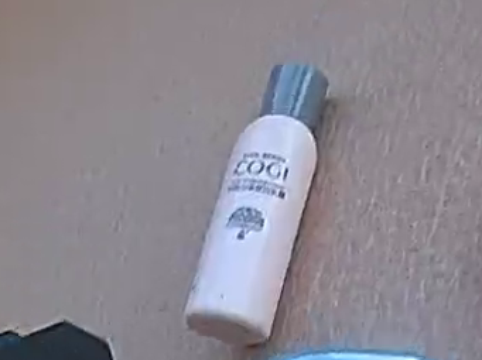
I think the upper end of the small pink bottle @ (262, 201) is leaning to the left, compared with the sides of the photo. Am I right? nope
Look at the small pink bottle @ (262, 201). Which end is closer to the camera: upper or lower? lower
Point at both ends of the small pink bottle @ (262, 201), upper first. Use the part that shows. (310, 65) and (218, 338)
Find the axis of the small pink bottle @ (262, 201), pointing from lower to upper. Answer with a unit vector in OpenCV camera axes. x=0.28, y=-0.83, z=0.49
